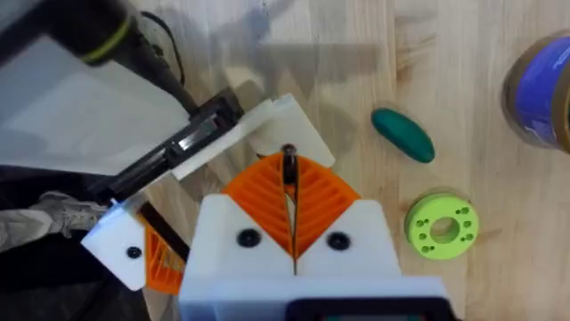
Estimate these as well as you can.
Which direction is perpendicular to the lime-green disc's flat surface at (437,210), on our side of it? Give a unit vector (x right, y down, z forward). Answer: x=0.01, y=0.28, z=-0.96
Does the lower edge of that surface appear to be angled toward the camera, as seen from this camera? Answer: No
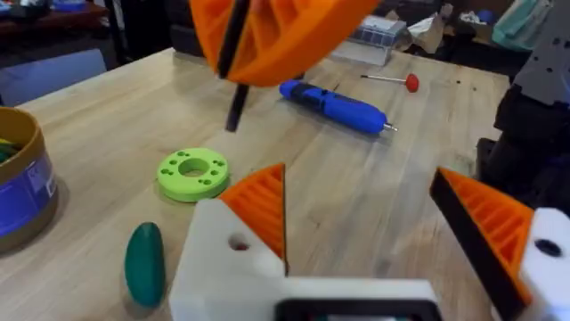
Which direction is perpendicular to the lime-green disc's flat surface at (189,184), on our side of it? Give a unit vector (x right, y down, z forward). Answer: x=0.07, y=-0.79, z=-0.61
